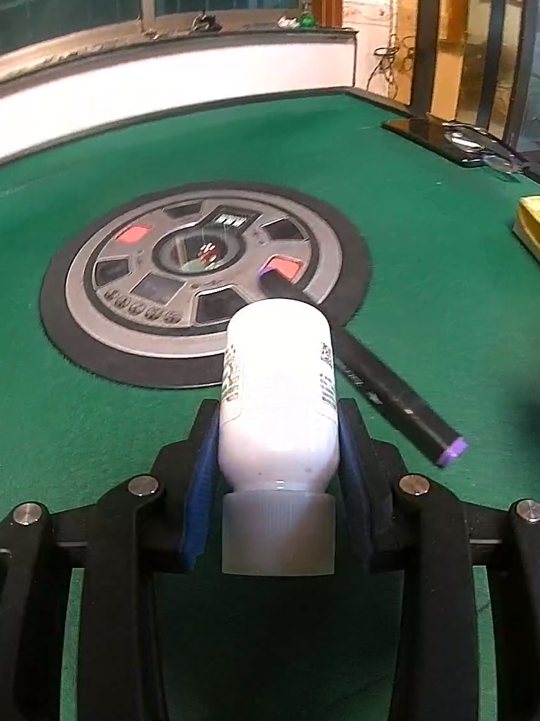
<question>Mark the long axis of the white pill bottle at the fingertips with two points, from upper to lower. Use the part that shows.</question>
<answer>(284, 299) and (274, 576)</answer>
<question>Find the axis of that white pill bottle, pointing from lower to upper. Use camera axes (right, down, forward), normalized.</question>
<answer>(0.05, -0.89, 0.44)</answer>
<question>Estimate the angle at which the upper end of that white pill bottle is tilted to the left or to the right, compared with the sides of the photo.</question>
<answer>2 degrees to the right</answer>
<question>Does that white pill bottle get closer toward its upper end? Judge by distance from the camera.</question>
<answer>no</answer>
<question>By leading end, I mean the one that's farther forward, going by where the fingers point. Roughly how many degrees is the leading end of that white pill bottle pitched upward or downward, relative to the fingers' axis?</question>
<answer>41 degrees upward</answer>
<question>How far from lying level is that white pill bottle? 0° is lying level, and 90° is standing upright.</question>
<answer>13 degrees</answer>
